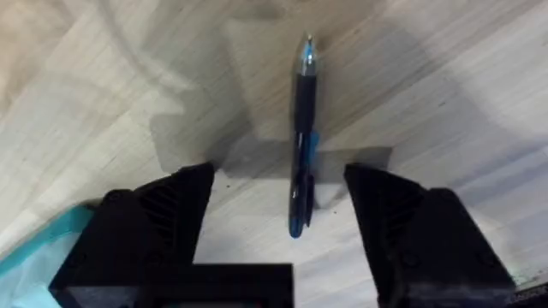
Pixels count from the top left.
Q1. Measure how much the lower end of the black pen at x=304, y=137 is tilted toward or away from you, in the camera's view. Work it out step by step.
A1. Ends: lower x=301, y=237; upper x=307, y=35
Axis, upper to lower (right, down, forward): [0.03, 0.80, 0.60]
Result: 38 degrees away

